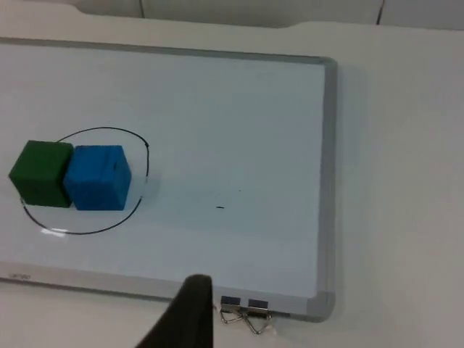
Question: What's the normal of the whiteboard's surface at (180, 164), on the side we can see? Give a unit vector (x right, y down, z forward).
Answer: x=-0.03, y=-0.66, z=-0.75

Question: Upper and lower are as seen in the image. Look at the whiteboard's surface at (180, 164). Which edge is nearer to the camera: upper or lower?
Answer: The lower edge

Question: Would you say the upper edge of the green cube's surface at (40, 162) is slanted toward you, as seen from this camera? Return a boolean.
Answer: False

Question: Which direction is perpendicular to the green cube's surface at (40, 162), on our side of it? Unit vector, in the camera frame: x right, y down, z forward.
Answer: x=-0.03, y=-0.63, z=-0.78

